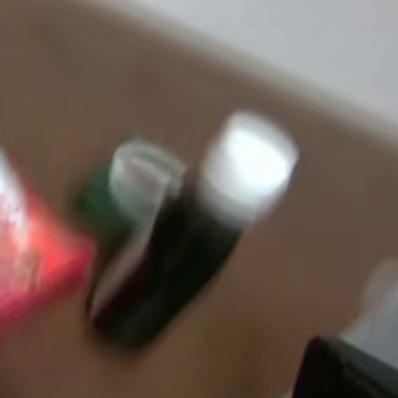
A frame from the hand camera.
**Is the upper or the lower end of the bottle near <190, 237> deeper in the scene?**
Lower.

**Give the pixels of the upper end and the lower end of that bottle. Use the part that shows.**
<280, 129> and <103, 340>

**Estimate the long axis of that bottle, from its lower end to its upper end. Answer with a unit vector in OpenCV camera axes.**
(0.57, -0.73, -0.38)

